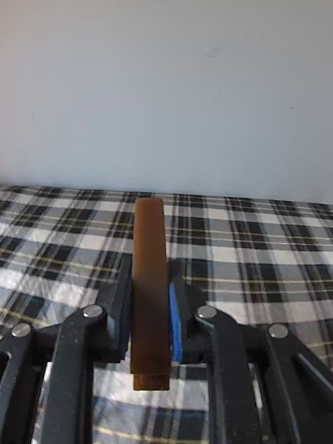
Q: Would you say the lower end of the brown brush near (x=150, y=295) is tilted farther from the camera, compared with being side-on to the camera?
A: No.
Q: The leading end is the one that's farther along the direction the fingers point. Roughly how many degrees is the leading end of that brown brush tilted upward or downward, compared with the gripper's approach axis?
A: Upward by 36 deg.
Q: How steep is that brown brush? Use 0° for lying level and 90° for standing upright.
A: 18 deg.
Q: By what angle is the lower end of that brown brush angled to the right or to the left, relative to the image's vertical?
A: To the right by 2 deg.
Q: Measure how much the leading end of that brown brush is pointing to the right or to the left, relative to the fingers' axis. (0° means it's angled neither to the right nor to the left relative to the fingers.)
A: To the left by 2 deg.
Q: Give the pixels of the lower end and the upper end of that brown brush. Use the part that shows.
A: (x=153, y=390) and (x=147, y=197)
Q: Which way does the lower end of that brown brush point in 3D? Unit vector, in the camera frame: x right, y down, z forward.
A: [0.07, 0.82, -0.57]
